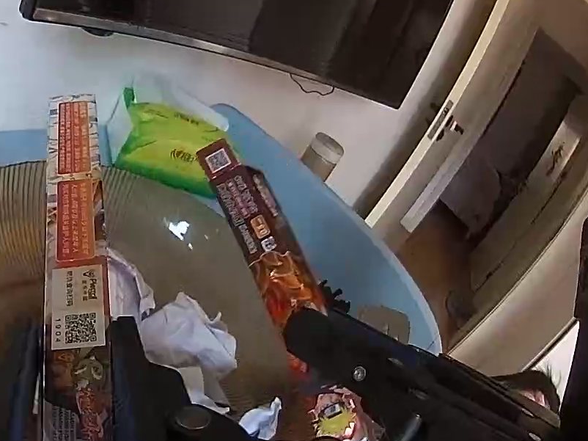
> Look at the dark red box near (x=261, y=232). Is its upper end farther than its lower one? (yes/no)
Yes.
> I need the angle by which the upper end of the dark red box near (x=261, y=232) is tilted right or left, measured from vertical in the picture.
Left by 27 degrees.
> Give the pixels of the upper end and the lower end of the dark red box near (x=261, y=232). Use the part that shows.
(x=212, y=142) and (x=305, y=323)
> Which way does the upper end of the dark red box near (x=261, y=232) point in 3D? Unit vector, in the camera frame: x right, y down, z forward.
x=-0.47, y=-0.82, z=0.32
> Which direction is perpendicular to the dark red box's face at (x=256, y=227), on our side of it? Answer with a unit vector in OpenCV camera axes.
x=-0.10, y=-0.31, z=-0.95
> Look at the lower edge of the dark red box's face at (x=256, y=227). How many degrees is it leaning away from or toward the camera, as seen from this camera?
Toward the camera by 17 degrees.
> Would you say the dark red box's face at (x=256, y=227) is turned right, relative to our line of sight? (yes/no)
No.
